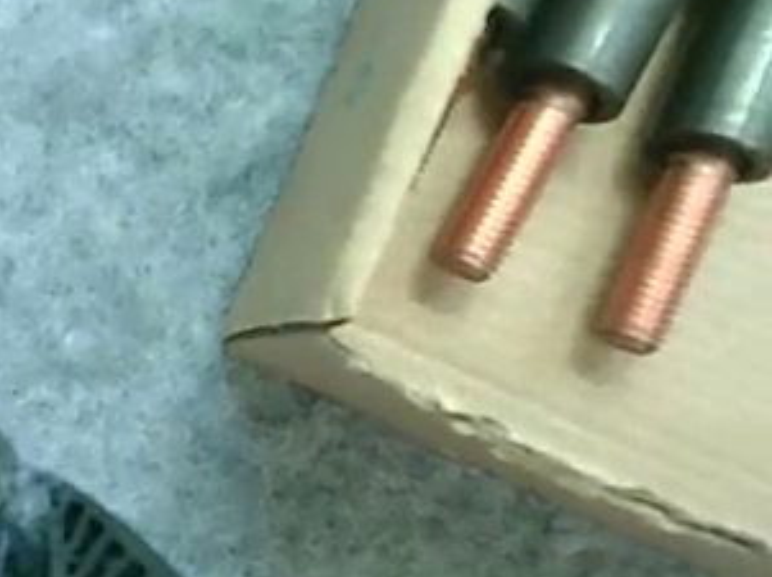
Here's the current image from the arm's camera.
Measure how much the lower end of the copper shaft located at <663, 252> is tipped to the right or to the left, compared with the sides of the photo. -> 24 deg to the left.
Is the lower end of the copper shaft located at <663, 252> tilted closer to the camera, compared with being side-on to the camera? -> Yes.
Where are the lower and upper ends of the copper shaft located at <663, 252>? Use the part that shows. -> <621, 349> and <707, 152>
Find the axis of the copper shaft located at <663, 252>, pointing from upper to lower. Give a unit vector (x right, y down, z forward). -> x=-0.38, y=0.91, z=-0.14
